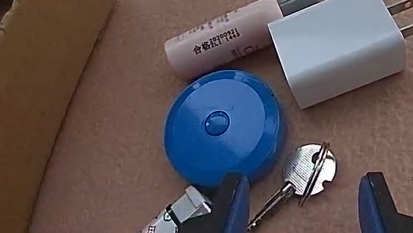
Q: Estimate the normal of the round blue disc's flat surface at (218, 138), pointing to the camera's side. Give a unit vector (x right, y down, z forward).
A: (-0.41, -0.38, -0.83)
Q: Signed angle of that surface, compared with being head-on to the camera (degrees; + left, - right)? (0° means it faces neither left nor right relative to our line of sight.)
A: 24
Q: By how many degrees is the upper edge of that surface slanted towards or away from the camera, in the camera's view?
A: away by 21°
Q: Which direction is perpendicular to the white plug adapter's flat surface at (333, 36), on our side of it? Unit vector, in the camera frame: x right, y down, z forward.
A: (-0.41, -0.38, -0.83)
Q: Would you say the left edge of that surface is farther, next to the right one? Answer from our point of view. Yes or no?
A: yes
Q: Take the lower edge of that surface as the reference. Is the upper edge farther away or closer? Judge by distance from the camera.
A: farther away
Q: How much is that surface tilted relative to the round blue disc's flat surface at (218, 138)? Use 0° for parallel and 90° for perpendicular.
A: 0°
